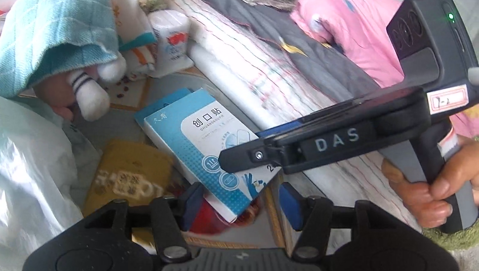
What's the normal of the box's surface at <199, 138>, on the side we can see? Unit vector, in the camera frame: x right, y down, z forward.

[0.27, -0.57, -0.78]

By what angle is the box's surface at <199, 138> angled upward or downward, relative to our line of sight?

up by 34°

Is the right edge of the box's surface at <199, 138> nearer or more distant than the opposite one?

more distant

